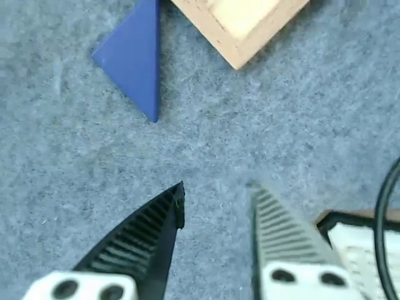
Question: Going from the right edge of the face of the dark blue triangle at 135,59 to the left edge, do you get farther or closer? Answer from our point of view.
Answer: farther

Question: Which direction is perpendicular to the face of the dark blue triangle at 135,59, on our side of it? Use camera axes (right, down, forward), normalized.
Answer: (-0.11, 0.35, -0.93)

